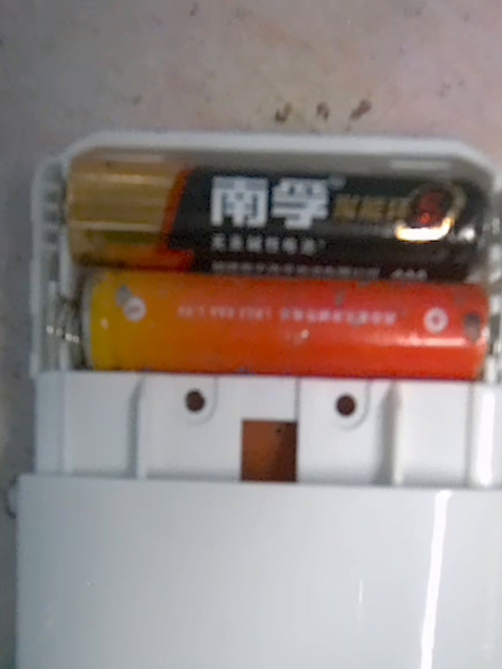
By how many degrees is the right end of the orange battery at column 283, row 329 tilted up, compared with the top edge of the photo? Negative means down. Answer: -1
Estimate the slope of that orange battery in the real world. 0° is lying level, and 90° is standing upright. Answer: 0 deg
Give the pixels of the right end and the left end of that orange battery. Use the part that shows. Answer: column 489, row 332 and column 80, row 326
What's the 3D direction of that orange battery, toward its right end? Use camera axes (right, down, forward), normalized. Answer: x=1.00, y=0.02, z=-0.02
